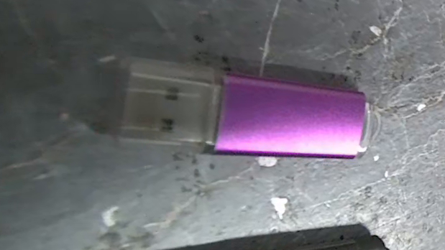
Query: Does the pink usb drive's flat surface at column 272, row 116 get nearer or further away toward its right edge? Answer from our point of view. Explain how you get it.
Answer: Normal (right, down, forward): [0.26, 0.18, -0.95]
Result: Further away
